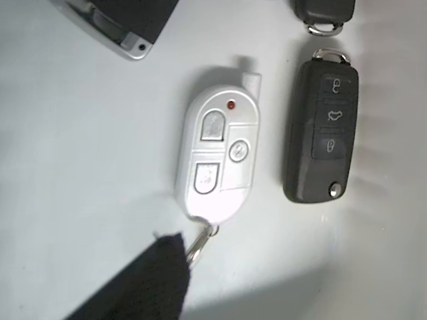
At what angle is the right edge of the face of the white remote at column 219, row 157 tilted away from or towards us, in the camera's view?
away by 16°
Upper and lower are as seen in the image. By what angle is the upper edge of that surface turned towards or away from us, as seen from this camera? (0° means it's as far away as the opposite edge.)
towards by 13°
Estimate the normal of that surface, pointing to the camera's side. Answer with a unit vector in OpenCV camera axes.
(0.26, 0.23, -0.94)
